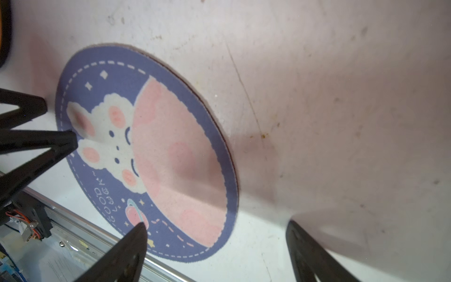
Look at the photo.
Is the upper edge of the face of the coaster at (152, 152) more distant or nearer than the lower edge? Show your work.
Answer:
Normal (right, down, forward): (-0.31, 0.36, -0.88)
Result: Nearer.
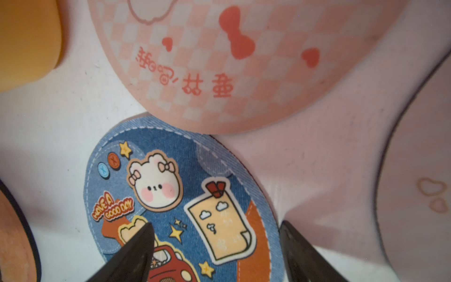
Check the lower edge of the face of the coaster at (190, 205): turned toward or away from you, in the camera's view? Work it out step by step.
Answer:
Normal (right, down, forward): (-0.28, 0.21, -0.94)
Result: Away.
